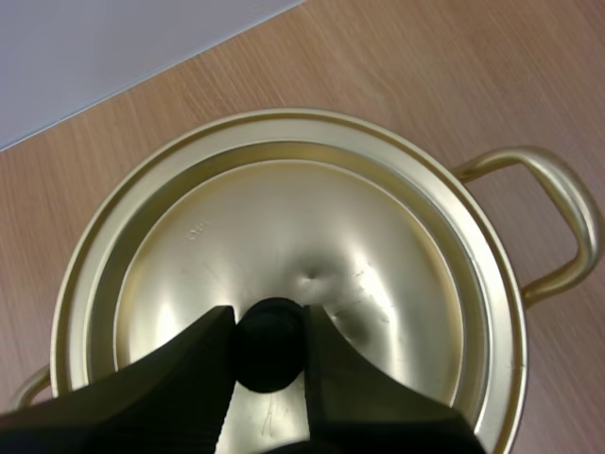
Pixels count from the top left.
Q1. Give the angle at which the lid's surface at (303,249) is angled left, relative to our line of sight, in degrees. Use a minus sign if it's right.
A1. 9

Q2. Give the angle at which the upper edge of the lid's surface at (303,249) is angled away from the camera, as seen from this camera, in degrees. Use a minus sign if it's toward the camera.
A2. 3

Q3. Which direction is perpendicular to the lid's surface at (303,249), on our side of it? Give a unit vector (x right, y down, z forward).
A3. (-0.17, -0.12, -0.98)

